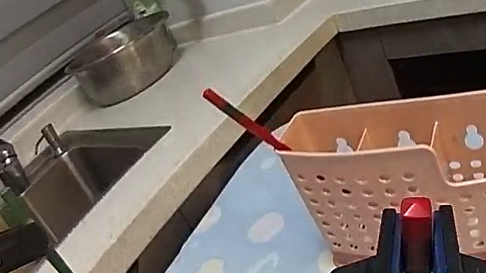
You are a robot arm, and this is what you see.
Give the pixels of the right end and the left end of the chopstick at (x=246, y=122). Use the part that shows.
(x=289, y=152) and (x=203, y=91)
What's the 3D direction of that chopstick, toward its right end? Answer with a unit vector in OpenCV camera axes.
x=0.77, y=0.52, z=0.36
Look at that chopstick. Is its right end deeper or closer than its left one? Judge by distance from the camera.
deeper
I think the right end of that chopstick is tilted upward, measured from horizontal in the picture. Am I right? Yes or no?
no
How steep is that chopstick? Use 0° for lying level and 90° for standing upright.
64°
